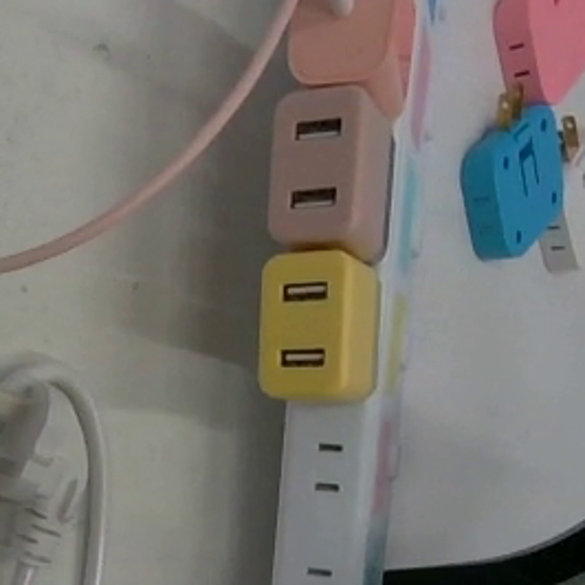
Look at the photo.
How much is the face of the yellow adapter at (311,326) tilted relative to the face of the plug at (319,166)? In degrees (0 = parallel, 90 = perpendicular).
6 degrees
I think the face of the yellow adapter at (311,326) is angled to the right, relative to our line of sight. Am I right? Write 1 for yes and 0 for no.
0
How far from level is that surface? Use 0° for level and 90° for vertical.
67 degrees
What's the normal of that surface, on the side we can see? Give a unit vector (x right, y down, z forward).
[-0.25, -0.03, -0.97]
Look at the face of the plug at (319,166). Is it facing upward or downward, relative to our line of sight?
up
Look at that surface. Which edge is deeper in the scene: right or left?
left
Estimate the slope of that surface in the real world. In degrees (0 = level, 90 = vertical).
67 degrees
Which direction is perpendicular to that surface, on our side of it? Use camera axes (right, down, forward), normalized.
[-0.24, -0.13, -0.96]
